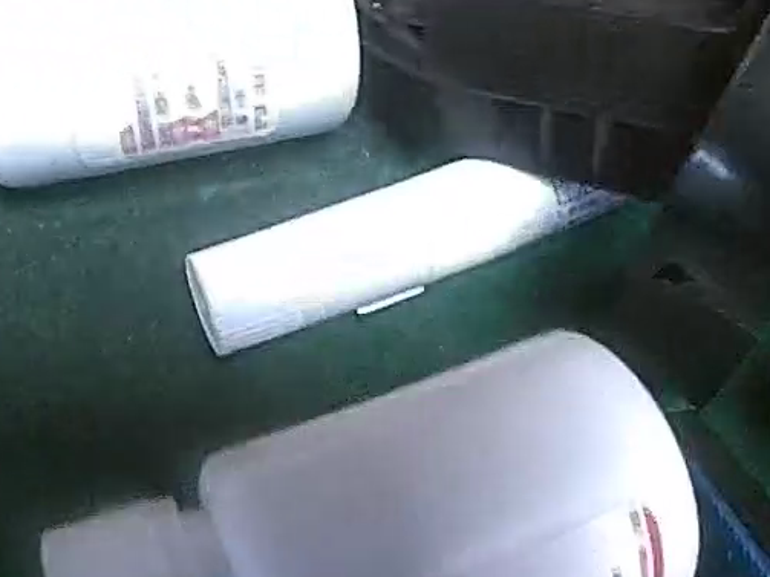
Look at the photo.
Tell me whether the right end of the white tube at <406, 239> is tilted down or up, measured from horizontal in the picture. Up
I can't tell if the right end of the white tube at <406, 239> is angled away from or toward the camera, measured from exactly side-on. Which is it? Away from the camera
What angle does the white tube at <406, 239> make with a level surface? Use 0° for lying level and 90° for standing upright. 7 degrees
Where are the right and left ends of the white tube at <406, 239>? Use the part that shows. <615, 167> and <194, 305>
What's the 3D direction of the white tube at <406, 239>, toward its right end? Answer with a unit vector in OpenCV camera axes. [0.93, -0.31, 0.18]
